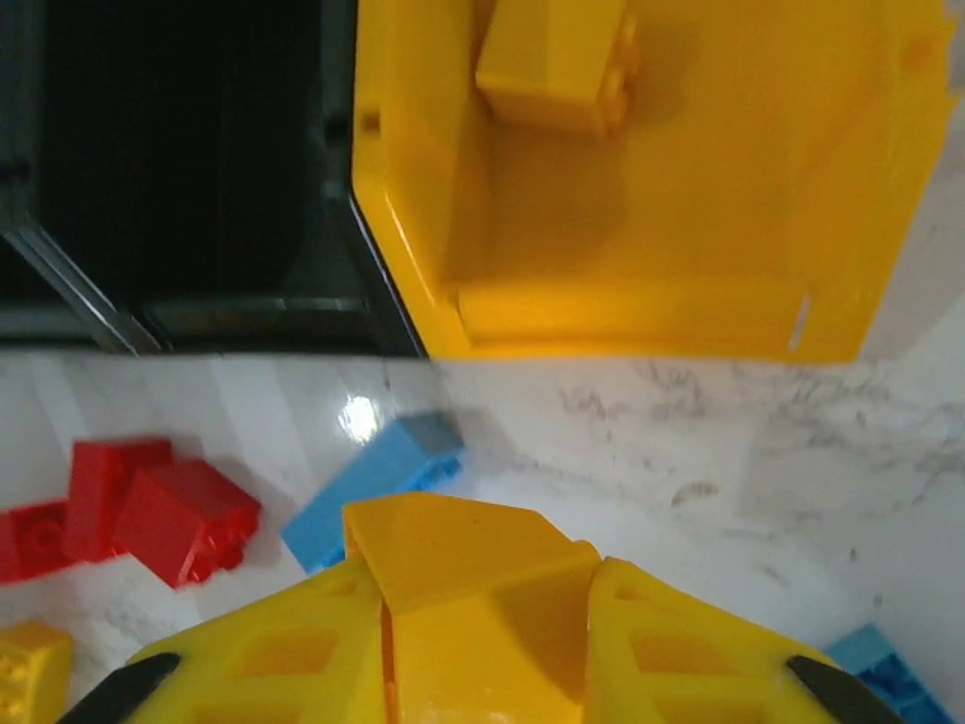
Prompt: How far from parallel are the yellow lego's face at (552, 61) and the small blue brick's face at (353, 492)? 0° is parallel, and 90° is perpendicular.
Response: 4 deg.

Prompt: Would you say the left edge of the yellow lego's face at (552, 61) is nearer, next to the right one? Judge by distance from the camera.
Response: No.

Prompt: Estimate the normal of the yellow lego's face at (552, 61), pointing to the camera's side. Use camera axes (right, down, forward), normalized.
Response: (-0.28, 0.00, -0.96)

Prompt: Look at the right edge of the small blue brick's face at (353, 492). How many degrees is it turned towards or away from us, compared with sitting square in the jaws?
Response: Towards us by 19 deg.

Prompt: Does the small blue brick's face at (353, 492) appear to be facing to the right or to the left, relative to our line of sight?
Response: To the left.

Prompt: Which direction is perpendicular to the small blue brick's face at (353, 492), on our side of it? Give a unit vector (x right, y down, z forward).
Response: (-0.34, -0.03, -0.94)

